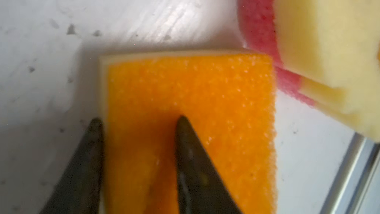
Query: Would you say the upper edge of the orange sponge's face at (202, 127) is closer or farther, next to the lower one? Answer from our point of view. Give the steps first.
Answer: Normal (right, down, forward): (0.45, 0.34, -0.83)
Result: Closer.
